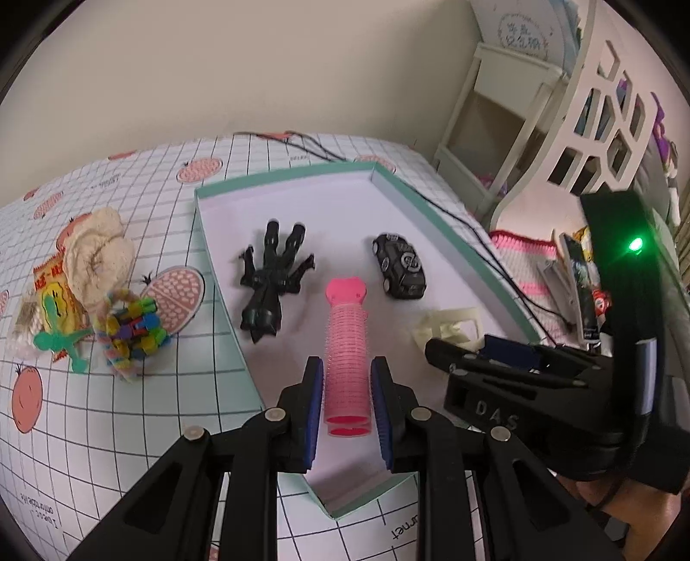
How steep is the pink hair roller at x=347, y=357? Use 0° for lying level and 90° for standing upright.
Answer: 13 deg
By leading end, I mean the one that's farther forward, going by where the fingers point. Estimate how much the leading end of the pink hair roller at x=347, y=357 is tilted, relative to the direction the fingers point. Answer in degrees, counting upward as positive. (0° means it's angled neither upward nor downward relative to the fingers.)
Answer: 27
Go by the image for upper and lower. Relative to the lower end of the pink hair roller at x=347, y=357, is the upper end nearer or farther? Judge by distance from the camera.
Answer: farther
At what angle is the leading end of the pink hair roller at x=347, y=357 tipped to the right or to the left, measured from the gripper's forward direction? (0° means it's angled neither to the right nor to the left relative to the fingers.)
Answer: 0 deg
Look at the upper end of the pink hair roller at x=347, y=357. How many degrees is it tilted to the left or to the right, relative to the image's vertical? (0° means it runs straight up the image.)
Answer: to the left by 1 deg
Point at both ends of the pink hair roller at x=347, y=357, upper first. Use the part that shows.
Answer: x=345, y=277 and x=349, y=437
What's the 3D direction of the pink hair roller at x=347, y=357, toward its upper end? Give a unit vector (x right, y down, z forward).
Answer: [-0.01, -0.63, 0.78]
